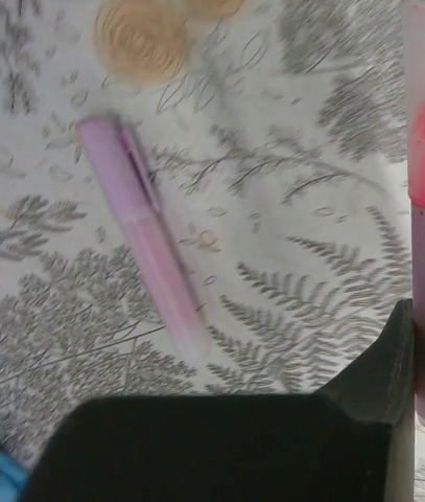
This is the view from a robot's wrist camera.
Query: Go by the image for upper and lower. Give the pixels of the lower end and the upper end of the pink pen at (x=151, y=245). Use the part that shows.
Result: (x=198, y=361) and (x=98, y=115)
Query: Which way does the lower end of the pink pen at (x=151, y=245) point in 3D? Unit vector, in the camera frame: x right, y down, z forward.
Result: [0.32, 0.94, 0.07]
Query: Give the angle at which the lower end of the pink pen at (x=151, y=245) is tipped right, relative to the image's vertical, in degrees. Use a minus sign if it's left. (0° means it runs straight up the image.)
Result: 22
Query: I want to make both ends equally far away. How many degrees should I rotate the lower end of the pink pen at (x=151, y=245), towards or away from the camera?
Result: Turn it towards the camera by 1°.
